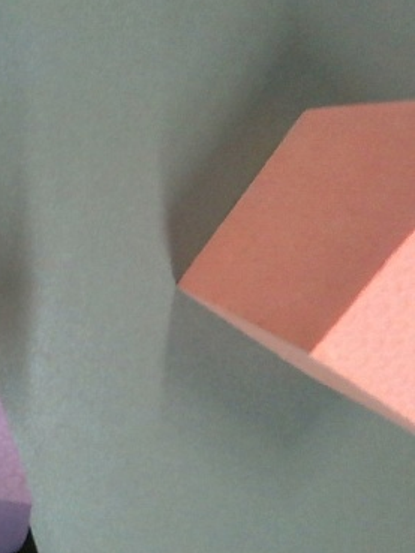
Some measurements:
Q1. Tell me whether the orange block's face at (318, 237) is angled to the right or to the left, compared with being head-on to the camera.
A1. left

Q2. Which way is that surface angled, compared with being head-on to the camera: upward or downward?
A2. up

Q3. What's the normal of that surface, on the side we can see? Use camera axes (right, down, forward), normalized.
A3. (-0.69, -0.51, -0.51)

